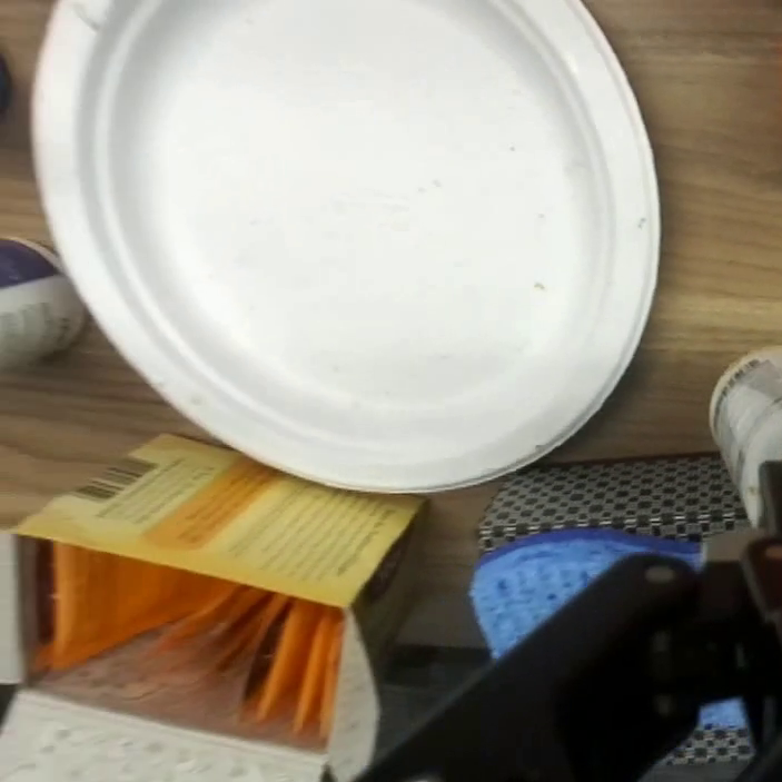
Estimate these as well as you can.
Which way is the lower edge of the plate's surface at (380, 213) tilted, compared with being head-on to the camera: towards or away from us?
away
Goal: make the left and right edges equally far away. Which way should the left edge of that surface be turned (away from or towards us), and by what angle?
turn it towards us by 22 degrees
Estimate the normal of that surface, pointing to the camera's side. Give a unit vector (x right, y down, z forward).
(-0.35, 0.33, -0.87)
